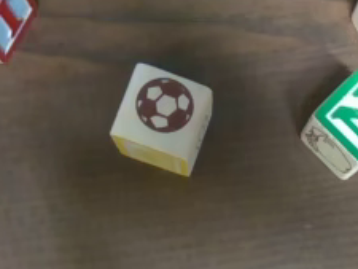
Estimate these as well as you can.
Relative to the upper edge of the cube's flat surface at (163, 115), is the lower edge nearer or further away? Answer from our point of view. Nearer
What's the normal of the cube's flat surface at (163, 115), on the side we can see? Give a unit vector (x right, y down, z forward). [-0.05, -0.29, -0.96]
